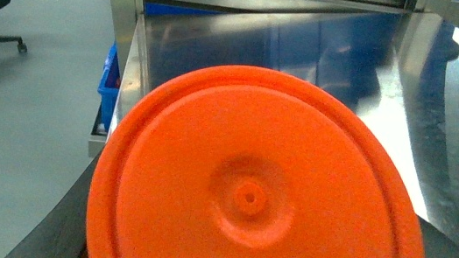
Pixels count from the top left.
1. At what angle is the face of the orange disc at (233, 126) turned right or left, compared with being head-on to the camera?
4 deg right
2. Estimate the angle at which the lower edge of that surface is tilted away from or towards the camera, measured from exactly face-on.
3 deg away
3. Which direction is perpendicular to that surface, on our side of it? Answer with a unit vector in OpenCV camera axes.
(0.06, 0.06, -1.00)
